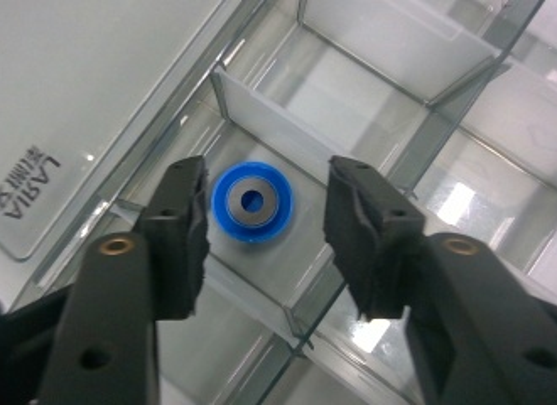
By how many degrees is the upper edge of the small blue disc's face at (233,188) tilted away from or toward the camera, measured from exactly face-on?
2° away
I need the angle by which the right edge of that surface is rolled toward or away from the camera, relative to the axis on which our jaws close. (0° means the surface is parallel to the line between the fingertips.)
3° toward
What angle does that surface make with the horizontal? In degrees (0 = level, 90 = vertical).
6°
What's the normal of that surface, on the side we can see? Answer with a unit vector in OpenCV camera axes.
[0.04, 0.00, -1.00]
